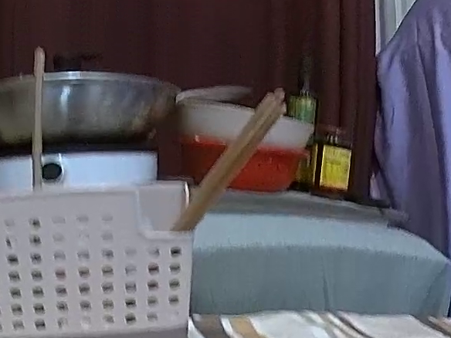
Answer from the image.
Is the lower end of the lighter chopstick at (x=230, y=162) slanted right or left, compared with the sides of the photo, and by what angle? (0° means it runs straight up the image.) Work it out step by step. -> Ends: lower (x=178, y=234); upper (x=284, y=93)
Result: 37° left
